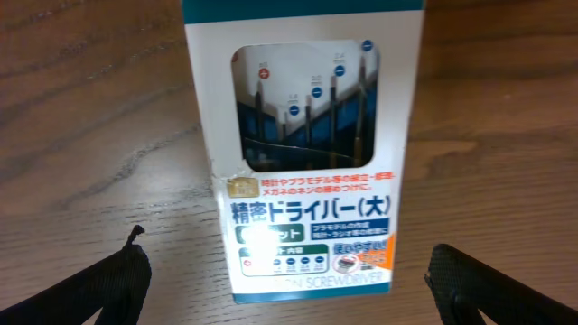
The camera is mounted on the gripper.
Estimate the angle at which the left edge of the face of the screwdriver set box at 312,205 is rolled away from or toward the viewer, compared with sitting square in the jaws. 1° toward the viewer.
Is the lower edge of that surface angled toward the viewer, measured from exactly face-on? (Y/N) N
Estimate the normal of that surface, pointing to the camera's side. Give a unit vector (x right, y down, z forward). x=0.03, y=0.39, z=-0.92
